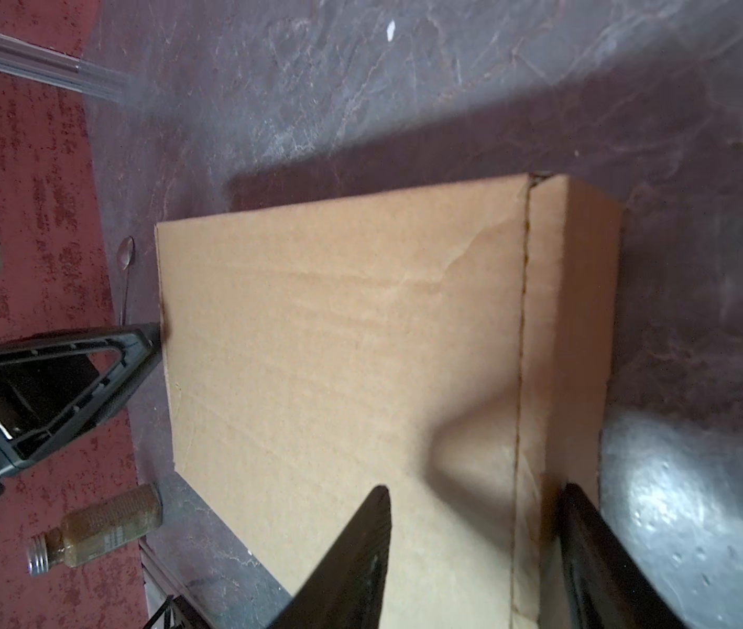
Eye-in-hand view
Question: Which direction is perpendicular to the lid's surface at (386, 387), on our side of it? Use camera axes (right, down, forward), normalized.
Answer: [-0.77, 0.08, -0.63]

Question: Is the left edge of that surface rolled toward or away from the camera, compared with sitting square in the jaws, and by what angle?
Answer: away from the camera by 36 degrees

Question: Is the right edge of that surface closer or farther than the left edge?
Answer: closer

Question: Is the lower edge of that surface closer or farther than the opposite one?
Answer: farther

